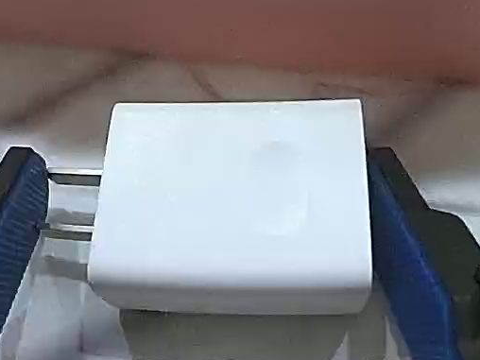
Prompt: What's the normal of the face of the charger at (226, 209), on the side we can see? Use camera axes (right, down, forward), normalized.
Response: (-0.08, -0.39, -0.92)

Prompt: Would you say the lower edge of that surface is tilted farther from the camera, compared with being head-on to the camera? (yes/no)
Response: no

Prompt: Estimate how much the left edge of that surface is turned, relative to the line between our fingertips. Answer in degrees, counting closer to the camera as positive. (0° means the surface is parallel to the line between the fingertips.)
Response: -8

